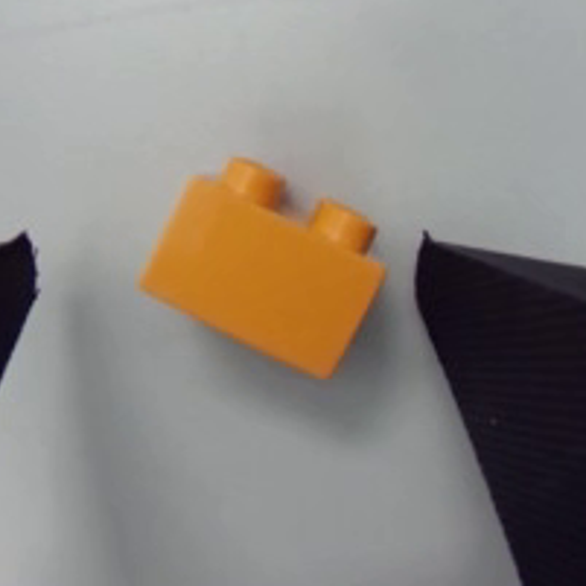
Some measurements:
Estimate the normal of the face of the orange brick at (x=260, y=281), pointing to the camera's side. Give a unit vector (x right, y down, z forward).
[0.00, 0.15, -0.99]
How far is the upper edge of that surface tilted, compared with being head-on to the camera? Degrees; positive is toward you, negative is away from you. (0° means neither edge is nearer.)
8
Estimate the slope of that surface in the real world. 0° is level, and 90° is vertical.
3°
